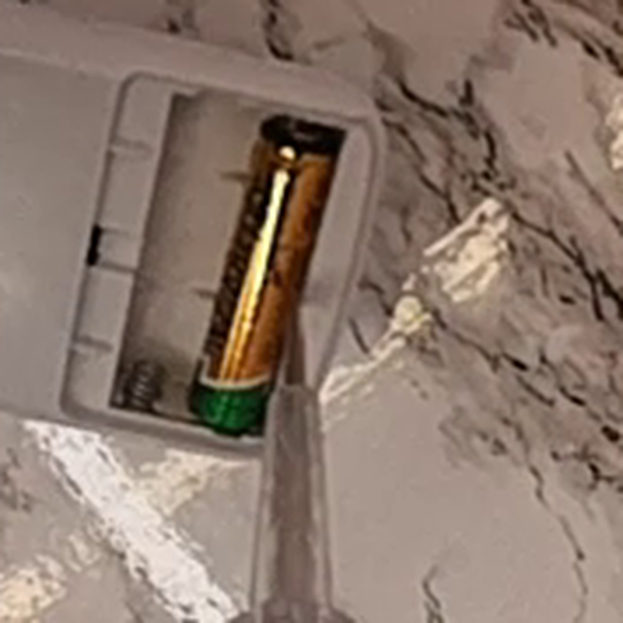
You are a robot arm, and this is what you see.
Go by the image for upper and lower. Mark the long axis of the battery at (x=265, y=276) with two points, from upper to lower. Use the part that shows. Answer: (x=308, y=120) and (x=221, y=432)
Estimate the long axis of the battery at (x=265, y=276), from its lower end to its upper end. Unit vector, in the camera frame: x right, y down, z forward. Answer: [0.27, -0.89, -0.37]
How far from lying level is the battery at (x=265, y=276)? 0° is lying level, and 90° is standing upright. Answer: 11 degrees
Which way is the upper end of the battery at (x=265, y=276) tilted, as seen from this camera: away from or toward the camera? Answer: toward
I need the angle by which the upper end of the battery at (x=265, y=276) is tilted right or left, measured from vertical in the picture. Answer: right by 16 degrees
